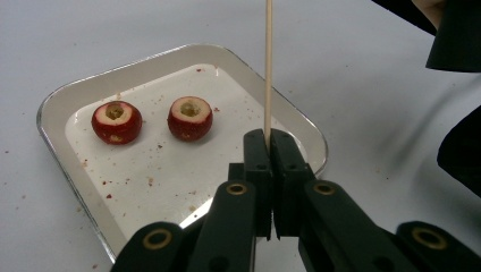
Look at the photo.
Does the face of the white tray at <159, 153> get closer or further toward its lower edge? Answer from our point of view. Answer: Closer.
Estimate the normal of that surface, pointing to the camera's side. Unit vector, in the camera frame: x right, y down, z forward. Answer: x=0.18, y=-0.58, z=-0.80
